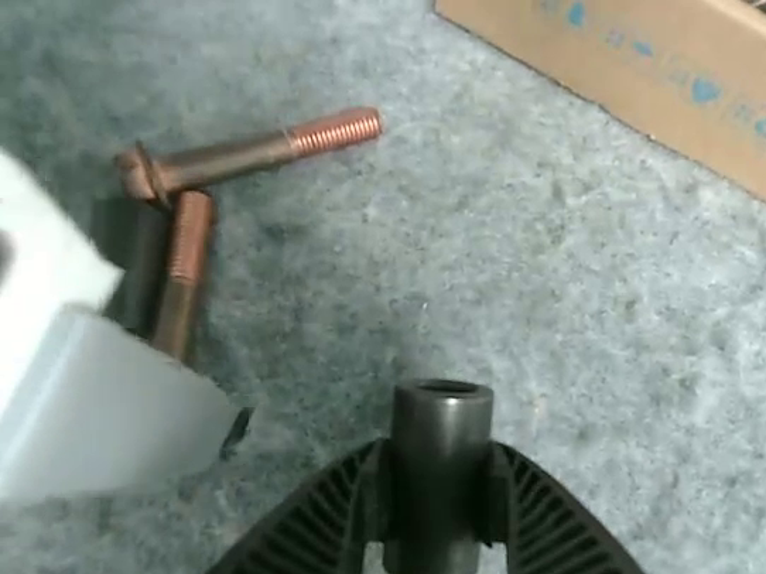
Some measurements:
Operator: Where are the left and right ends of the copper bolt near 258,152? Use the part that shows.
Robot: 124,186 and 380,121
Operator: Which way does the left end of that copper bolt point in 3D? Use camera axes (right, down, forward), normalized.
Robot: x=-0.89, y=0.34, z=-0.31
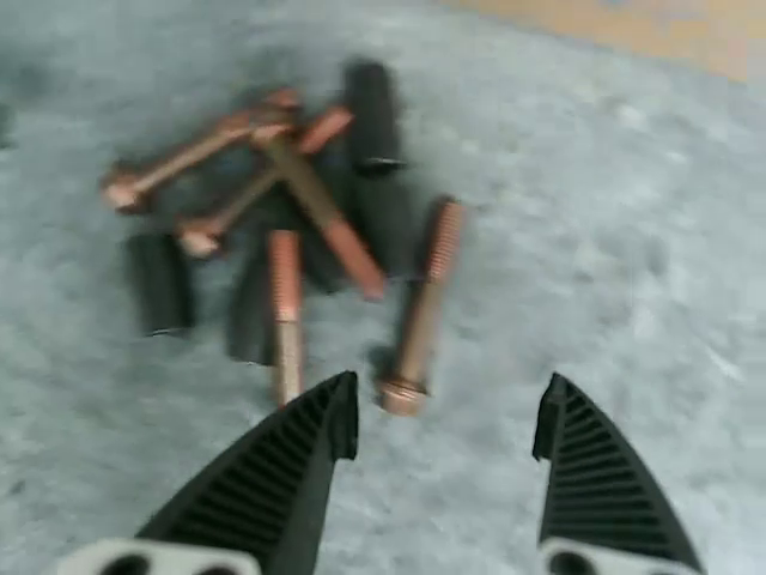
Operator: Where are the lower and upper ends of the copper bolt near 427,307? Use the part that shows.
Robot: 398,415 and 456,201
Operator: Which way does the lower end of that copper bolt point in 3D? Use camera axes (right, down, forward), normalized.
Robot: x=-0.27, y=0.96, z=-0.07
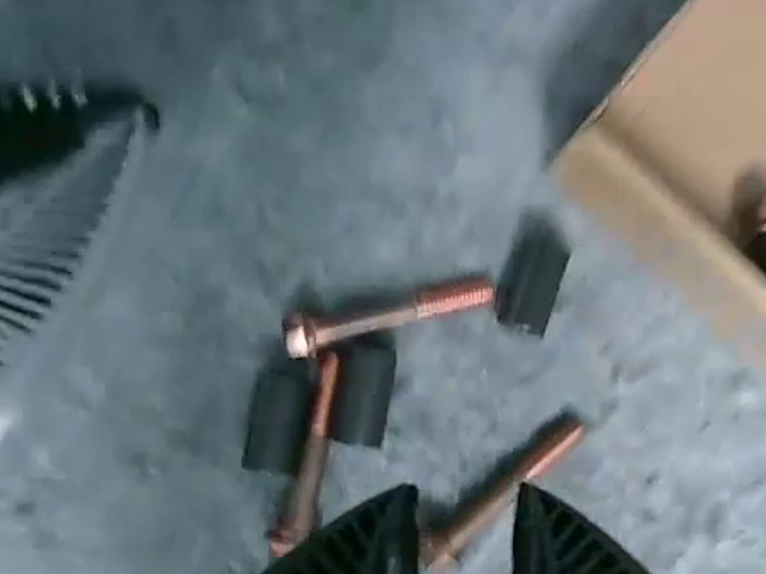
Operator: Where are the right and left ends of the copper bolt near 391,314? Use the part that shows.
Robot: 494,287 and 285,343
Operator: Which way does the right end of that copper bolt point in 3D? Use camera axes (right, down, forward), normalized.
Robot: x=0.96, y=-0.26, z=0.11
